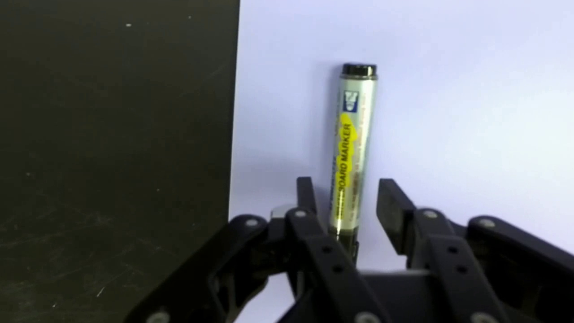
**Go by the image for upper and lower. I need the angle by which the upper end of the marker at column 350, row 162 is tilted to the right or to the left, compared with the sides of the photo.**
right by 6 deg

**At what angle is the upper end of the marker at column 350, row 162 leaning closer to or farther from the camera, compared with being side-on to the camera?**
closer by 18 deg

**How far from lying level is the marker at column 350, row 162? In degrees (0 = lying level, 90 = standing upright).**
3 deg

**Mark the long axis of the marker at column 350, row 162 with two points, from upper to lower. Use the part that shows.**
column 360, row 63 and column 341, row 259

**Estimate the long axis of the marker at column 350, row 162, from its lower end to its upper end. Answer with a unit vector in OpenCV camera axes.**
x=0.03, y=-0.95, z=-0.30

